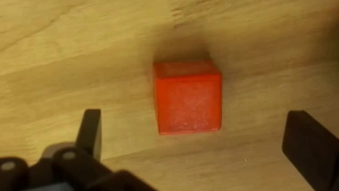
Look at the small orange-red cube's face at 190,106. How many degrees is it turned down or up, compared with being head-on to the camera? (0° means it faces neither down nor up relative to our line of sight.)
28° down
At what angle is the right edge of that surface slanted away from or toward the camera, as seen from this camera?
6° away from the camera
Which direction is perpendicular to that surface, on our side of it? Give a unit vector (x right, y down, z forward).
(0.04, 0.43, -0.90)
